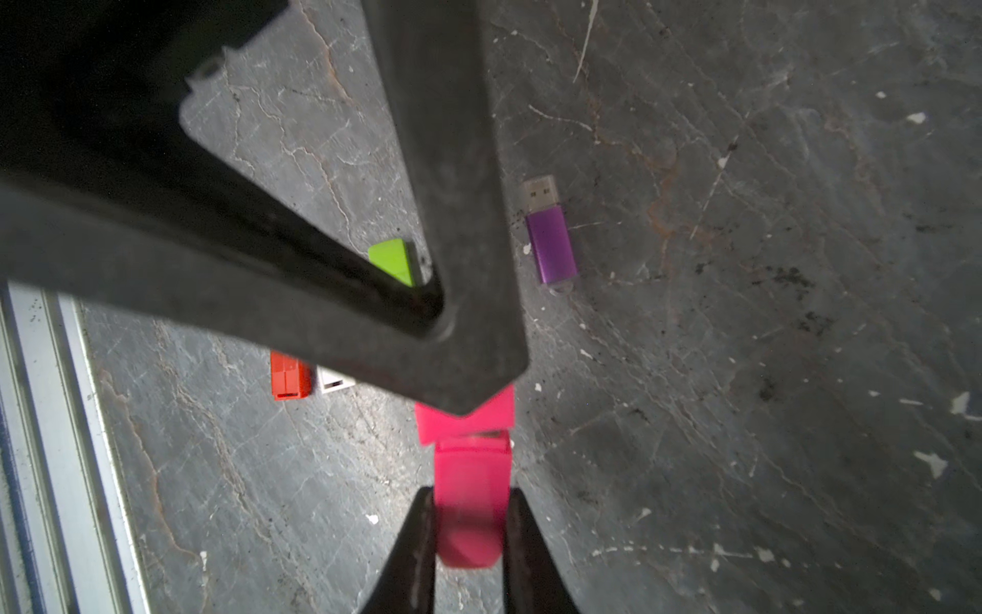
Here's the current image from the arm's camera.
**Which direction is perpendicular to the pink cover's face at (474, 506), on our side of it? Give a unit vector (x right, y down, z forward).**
[0.05, 0.28, -0.96]

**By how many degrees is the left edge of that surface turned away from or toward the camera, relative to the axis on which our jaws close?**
0 deg

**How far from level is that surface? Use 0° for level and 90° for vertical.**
22 deg

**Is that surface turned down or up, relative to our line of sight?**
down

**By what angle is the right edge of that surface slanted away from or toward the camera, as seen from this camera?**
0 deg

